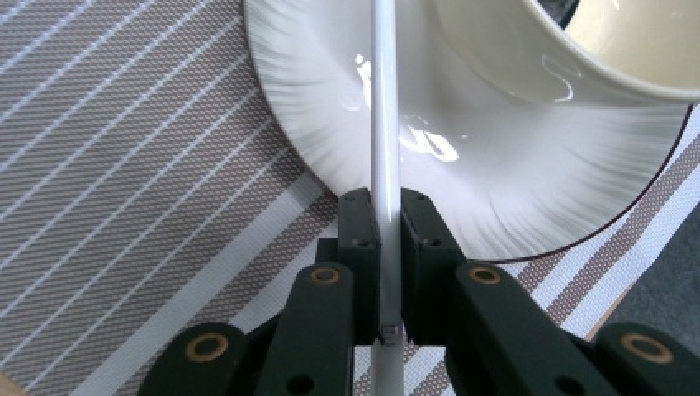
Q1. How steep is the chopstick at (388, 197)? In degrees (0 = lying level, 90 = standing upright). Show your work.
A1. Ends: lower (394, 395); upper (382, 0)
Axis, upper to lower (right, down, forward): x=0.01, y=0.99, z=-0.15
Up: x=0.18, y=0.01, z=-0.98
Result: 9°

